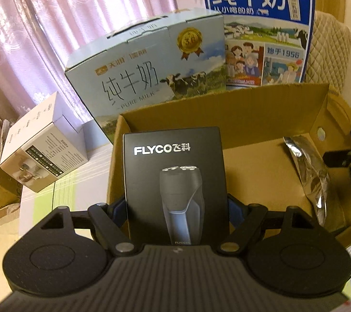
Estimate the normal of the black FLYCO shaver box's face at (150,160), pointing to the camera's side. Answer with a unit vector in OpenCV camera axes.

x=0.00, y=-0.18, z=-0.98

